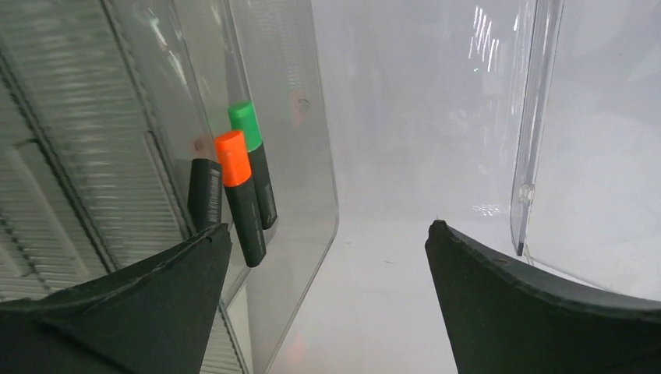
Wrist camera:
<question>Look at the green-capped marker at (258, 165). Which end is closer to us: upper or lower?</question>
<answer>upper</answer>
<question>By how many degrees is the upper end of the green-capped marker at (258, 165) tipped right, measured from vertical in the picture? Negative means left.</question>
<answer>-13</answer>
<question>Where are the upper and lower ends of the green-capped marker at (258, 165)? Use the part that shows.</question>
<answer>(243, 101) and (273, 227)</answer>
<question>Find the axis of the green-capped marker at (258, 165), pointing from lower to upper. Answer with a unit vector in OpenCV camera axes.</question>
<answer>[-0.13, -0.89, -0.43]</answer>
